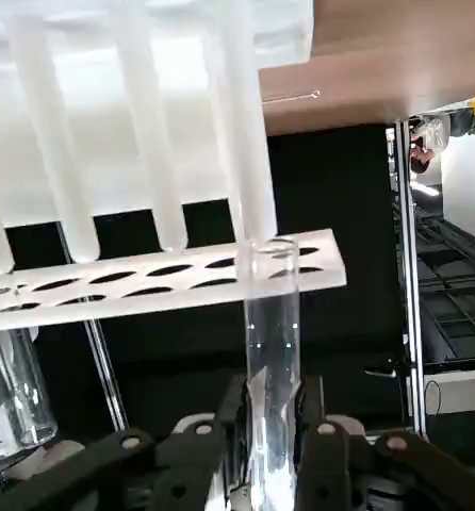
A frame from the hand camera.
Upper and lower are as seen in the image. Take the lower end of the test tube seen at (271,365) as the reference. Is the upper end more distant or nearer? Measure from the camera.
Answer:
Nearer.
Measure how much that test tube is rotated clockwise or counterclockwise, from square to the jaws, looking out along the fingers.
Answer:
1 degree clockwise.
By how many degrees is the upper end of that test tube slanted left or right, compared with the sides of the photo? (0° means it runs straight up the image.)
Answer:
0 degrees.
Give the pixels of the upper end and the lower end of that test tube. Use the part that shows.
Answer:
(271,239) and (272,510)
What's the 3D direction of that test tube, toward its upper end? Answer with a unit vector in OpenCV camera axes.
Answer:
x=-0.01, y=-0.99, z=-0.16
